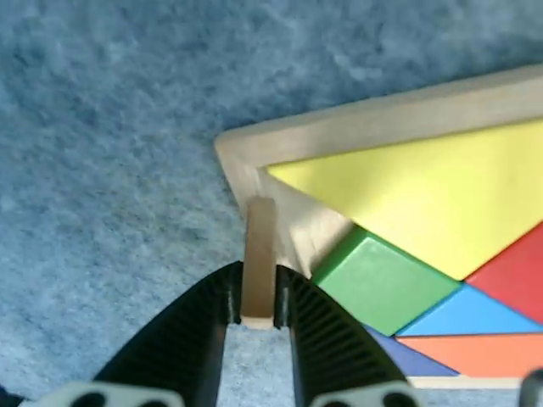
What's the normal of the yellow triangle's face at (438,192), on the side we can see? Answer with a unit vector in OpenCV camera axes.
(-0.20, 0.57, -0.80)
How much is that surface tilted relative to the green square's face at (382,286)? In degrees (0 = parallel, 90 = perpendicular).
1°
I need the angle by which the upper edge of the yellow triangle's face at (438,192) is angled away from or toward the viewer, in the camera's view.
33° toward the viewer
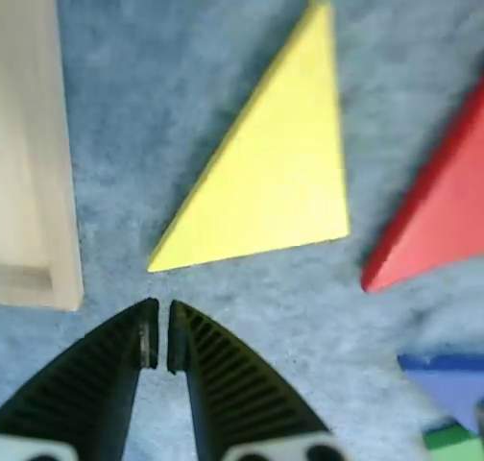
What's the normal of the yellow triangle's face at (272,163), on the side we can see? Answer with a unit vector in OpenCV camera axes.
(0.05, 0.59, -0.81)
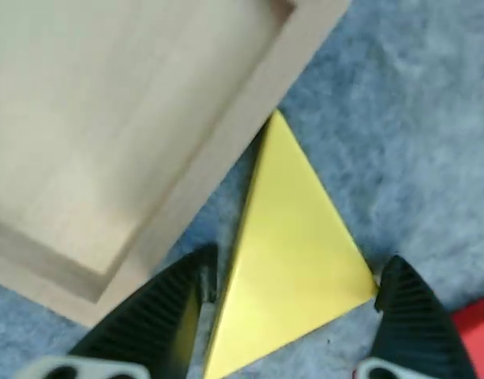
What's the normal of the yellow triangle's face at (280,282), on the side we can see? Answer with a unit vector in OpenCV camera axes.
(0.04, 0.32, -0.95)
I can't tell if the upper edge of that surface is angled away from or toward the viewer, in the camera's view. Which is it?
toward the viewer
